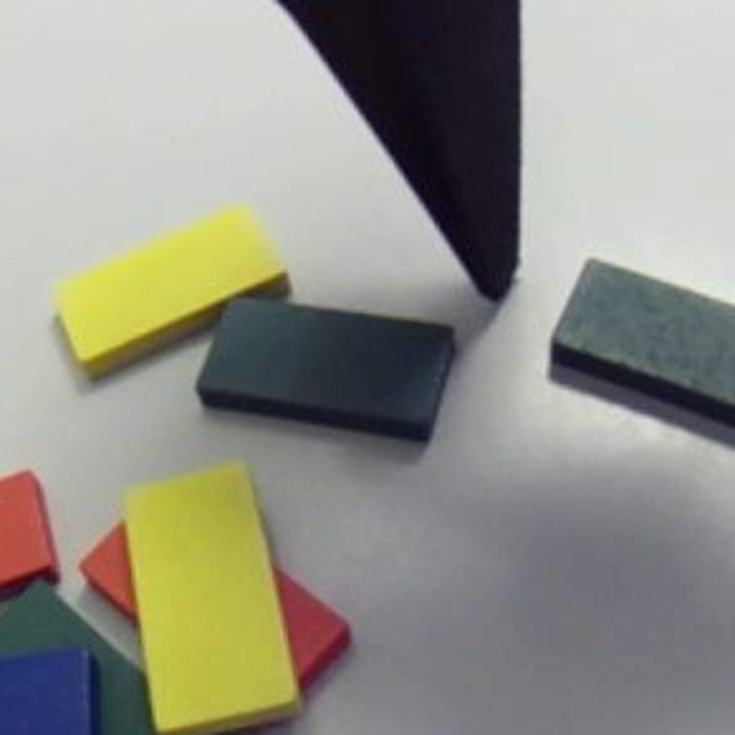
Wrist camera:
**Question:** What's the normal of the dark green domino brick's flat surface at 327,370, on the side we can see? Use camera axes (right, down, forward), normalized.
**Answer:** (-0.09, -0.58, -0.81)

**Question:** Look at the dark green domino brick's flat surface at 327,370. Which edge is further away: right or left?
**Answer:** Left.

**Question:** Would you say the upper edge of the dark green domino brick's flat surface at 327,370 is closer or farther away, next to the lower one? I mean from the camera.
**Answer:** Farther away.

